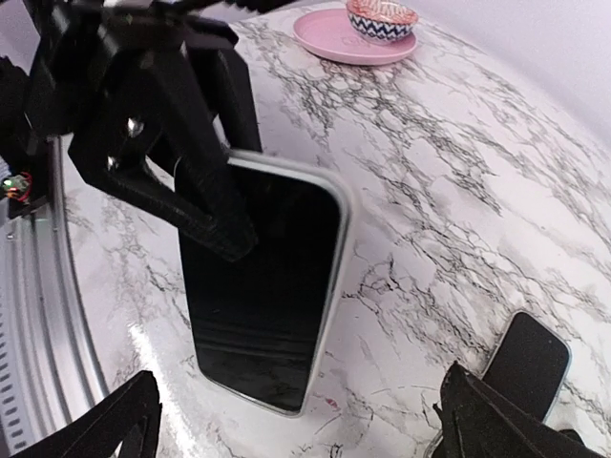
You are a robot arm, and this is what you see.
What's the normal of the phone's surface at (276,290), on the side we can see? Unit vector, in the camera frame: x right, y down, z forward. (-0.27, 0.46, -0.85)
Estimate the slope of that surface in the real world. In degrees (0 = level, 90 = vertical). 62 degrees
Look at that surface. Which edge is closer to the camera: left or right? right
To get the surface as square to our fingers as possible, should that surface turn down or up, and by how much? turn it up by 2 degrees
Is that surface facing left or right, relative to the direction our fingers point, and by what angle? left by 17 degrees
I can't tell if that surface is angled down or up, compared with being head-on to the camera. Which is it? down
